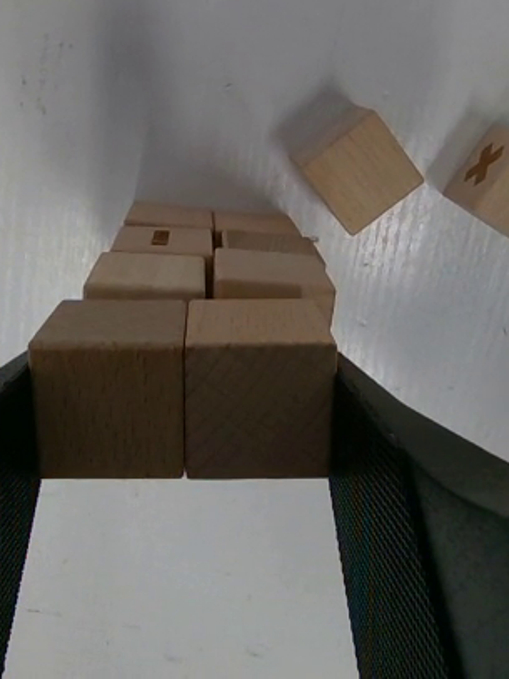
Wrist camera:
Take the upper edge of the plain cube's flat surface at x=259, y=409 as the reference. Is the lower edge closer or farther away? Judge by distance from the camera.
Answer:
Farther away.
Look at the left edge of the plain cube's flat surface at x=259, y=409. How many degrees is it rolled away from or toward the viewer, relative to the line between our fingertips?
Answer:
Toward by 2°.
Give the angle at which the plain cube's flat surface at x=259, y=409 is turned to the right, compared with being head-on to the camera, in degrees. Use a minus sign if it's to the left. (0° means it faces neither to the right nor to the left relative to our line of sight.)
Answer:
5
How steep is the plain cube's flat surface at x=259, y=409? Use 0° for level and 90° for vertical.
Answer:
4°.
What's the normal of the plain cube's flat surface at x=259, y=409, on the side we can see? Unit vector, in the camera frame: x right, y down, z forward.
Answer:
(0.08, 0.34, -0.94)
